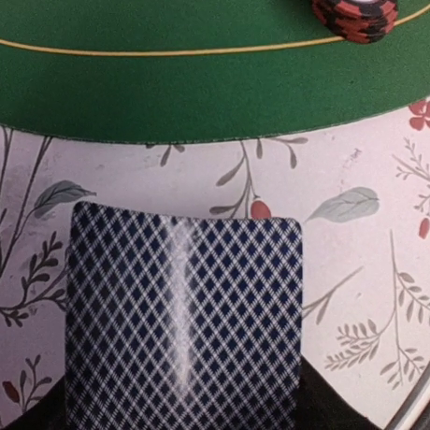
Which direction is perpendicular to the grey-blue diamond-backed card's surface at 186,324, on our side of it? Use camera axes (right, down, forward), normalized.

(0.18, -0.21, -0.96)

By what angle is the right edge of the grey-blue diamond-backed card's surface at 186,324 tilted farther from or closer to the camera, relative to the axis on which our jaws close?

farther from the camera by 7°

